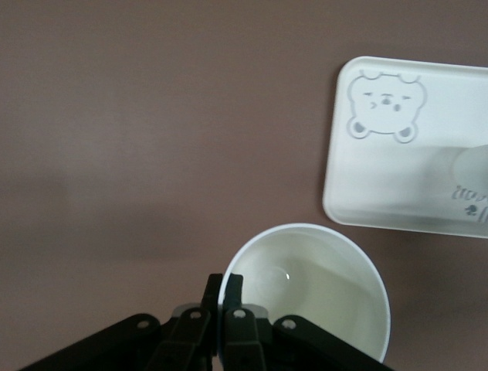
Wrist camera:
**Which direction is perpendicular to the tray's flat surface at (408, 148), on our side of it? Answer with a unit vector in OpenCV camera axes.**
[-0.01, 0.10, -0.99]

